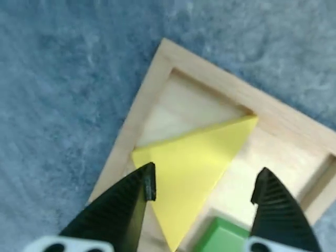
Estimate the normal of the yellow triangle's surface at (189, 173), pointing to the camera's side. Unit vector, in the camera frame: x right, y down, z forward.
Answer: [-0.08, 0.30, -0.95]
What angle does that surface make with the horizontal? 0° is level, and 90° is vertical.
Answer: 0°
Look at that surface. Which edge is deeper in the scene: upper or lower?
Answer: lower
